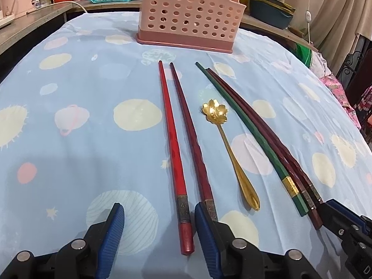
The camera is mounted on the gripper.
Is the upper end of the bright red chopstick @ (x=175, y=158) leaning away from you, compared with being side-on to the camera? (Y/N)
Y
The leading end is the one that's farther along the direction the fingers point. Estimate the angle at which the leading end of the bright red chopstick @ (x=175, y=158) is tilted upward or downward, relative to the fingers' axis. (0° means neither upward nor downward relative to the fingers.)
Up by 39 degrees
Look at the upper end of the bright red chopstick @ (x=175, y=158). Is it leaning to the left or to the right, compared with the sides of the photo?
Left
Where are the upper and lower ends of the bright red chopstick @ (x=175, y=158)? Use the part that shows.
(x=159, y=60) and (x=188, y=255)
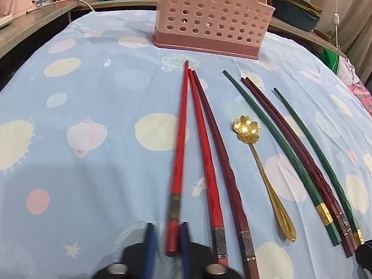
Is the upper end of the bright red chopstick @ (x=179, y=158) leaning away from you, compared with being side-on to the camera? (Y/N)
Y
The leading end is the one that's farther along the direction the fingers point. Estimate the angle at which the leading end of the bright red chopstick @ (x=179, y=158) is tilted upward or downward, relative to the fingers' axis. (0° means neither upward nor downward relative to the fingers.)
Up by 41 degrees
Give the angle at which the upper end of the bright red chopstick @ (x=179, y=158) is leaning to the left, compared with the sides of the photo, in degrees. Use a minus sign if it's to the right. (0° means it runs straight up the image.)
-5
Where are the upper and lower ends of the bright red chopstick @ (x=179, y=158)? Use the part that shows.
(x=186, y=60) and (x=169, y=256)
